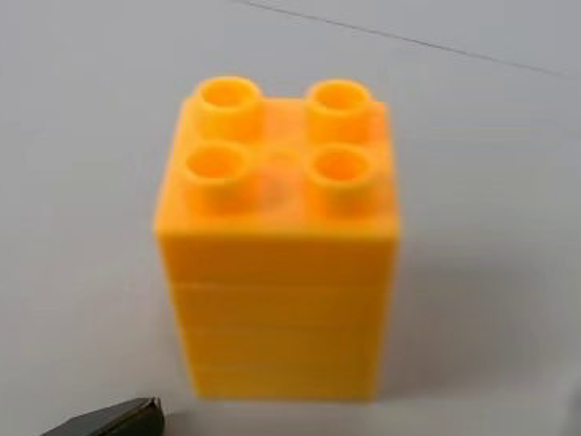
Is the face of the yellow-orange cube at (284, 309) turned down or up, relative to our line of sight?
down
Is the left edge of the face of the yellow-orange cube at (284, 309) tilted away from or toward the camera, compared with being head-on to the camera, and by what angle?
5° away from the camera
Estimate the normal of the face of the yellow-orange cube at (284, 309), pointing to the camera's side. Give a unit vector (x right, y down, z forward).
x=-0.06, y=0.63, z=-0.77
